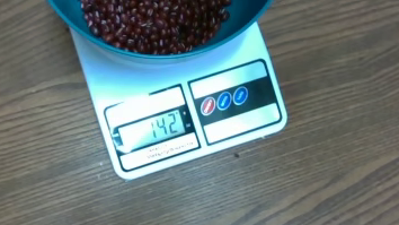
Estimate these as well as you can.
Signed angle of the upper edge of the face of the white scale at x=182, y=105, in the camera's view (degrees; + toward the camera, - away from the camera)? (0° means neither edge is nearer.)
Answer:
-5
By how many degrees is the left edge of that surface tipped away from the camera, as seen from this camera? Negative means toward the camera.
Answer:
-6
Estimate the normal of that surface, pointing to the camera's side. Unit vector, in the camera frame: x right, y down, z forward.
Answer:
(0.15, -0.08, -0.99)
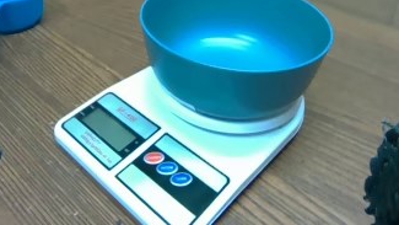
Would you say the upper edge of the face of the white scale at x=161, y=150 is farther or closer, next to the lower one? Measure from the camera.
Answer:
farther
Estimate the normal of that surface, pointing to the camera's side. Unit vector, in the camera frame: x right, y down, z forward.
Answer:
(0.02, -0.71, -0.71)
